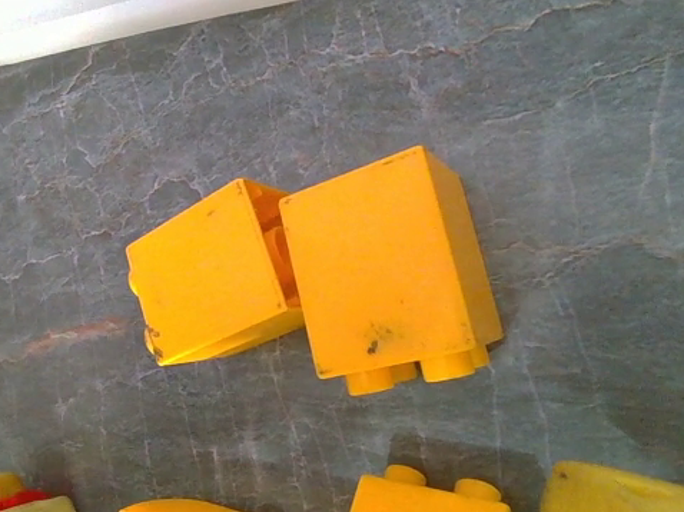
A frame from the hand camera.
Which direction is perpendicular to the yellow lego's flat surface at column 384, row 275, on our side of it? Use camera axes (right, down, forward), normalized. (-0.39, -0.06, -0.92)
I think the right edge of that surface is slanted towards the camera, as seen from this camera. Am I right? Yes.
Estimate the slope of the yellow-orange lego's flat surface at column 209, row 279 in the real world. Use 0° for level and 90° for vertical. 0 degrees.
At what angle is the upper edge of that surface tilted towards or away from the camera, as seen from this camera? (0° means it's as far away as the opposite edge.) Away from the camera by 2 degrees.
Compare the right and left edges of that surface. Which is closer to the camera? The right edge.
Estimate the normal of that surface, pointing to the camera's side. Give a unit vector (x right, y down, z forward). (-0.40, -0.06, -0.92)
